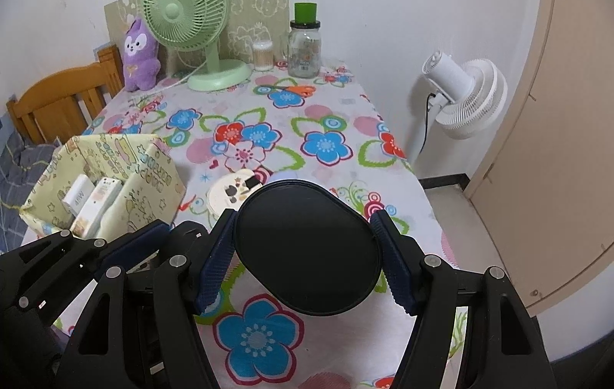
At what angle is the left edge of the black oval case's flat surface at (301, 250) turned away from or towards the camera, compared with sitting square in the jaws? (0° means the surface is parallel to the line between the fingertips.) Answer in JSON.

{"direction": "away", "degrees": 4}

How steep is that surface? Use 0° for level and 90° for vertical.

9 degrees

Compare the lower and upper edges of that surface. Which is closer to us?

the lower edge

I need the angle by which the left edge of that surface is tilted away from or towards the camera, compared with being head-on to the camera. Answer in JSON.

{"direction": "away", "degrees": 4}

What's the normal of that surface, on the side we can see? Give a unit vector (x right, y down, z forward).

x=-0.05, y=-0.50, z=-0.86

